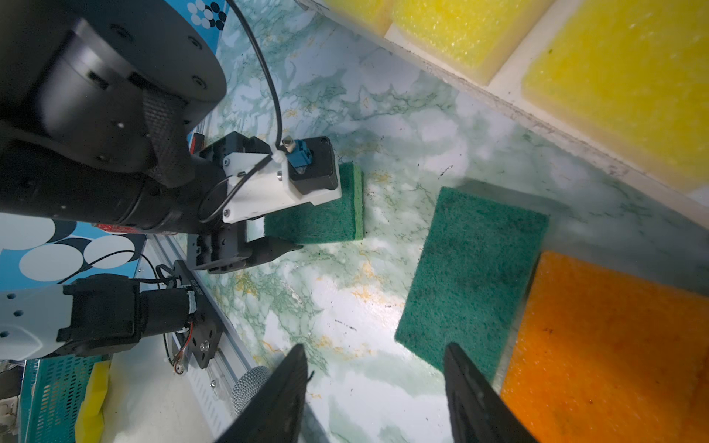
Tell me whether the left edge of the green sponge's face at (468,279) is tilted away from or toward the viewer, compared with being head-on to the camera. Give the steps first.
Normal (right, down, forward): x=-0.62, y=-0.10, z=-0.78
Result: away from the viewer
